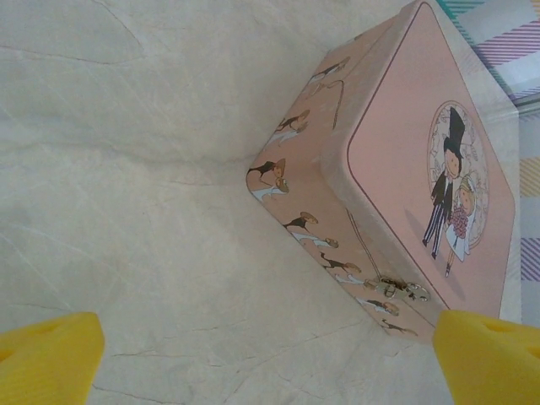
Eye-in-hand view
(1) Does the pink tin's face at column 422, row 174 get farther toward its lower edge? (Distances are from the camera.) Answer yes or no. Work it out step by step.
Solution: Normal (right, down, forward): (0.63, -0.07, -0.77)
Result: No
